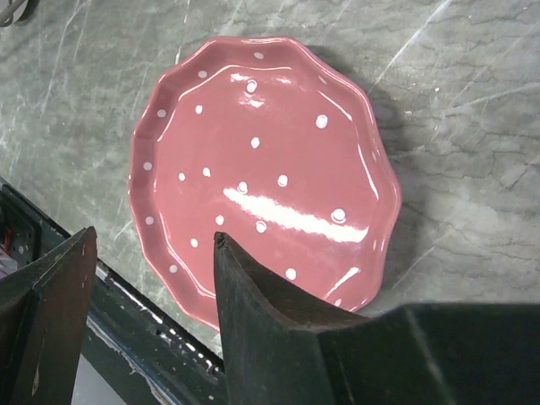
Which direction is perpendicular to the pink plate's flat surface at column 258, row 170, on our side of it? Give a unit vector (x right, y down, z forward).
[-0.50, 0.15, -0.85]

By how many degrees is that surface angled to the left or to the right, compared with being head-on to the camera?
Left by 32 degrees.

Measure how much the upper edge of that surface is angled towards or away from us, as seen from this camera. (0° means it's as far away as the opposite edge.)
Towards by 6 degrees.

